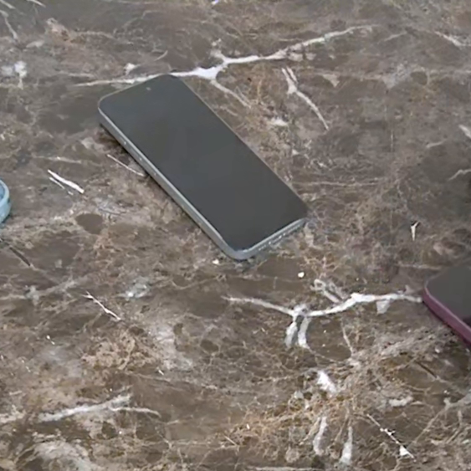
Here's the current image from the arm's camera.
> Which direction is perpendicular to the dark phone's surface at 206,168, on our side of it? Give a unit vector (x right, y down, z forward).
x=0.18, y=-0.73, z=-0.66
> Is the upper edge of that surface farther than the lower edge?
yes
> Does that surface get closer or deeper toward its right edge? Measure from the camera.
deeper
